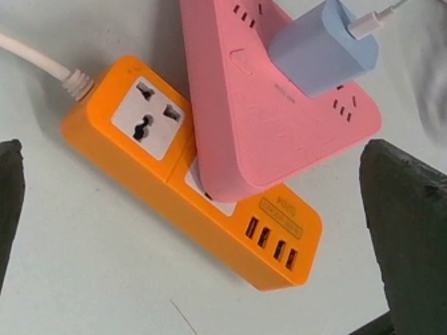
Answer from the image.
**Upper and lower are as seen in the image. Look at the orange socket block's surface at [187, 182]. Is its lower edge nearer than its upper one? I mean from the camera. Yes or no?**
Yes

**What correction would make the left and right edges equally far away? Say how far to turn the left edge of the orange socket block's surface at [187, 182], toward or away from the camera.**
Turn it 33° away from the camera

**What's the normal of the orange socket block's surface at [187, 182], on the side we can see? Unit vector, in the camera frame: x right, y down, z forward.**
x=0.59, y=-0.20, z=-0.78

